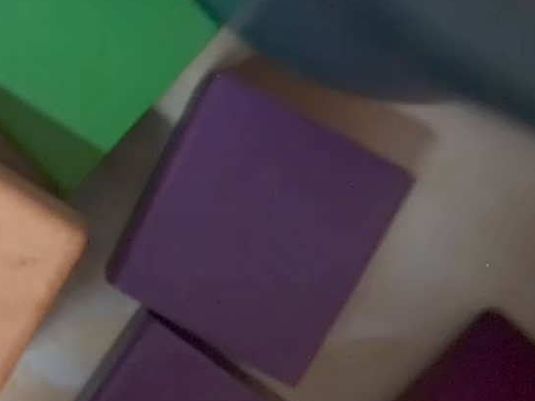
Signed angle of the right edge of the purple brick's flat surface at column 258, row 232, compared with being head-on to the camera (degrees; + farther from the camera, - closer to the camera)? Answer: 15
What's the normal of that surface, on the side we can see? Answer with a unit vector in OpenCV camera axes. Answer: [0.26, 0.07, -0.96]
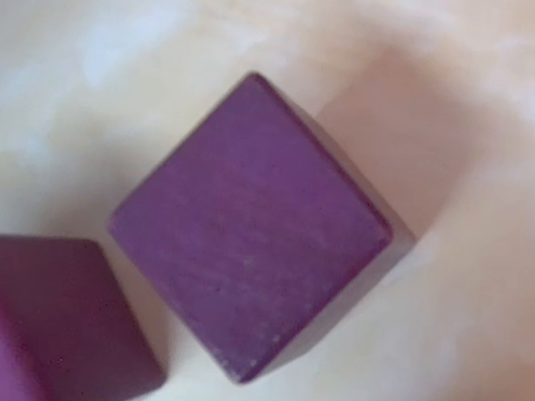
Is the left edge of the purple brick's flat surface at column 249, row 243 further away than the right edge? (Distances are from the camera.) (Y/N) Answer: Y
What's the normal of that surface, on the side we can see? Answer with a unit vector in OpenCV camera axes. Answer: [-0.32, -0.08, -0.94]
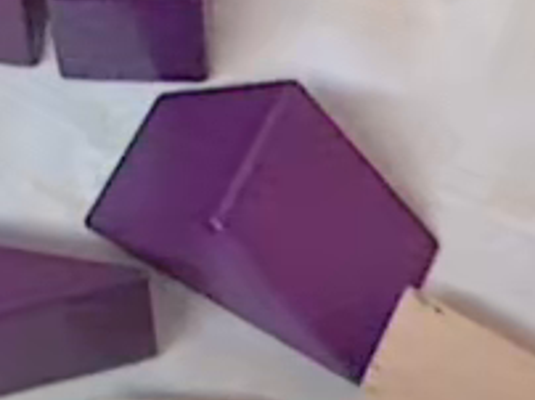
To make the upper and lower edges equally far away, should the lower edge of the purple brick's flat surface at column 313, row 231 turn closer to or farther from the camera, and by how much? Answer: Turn it farther from the camera by 4°.
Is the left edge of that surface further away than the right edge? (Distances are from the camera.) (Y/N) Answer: N
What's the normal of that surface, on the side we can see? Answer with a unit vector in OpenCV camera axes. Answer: [0.59, -0.06, -0.80]
